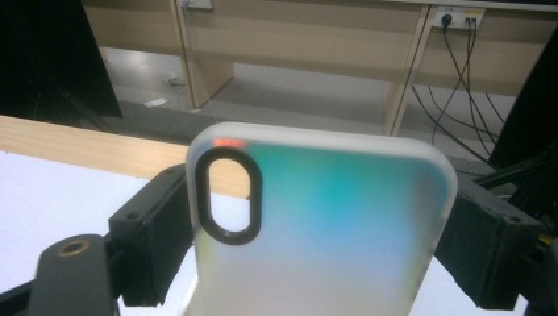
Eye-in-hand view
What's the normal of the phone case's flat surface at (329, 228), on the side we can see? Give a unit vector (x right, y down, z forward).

x=-0.07, y=0.42, z=-0.90

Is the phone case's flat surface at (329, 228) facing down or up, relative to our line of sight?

Down.

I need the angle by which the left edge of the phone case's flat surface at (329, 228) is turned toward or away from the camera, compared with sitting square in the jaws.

4° away.

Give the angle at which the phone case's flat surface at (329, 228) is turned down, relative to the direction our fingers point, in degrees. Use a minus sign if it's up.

7

